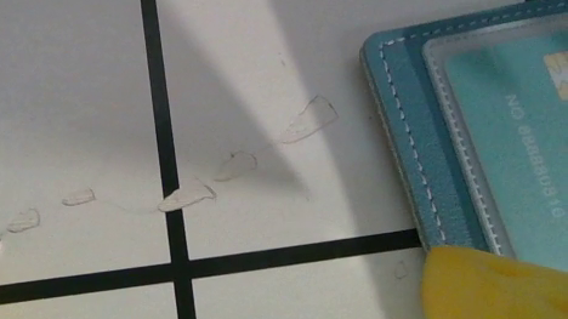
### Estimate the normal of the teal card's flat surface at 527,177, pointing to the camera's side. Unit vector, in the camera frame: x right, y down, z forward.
x=0.21, y=-0.13, z=-0.97

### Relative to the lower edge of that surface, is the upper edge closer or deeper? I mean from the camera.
deeper

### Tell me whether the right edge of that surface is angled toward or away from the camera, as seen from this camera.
away

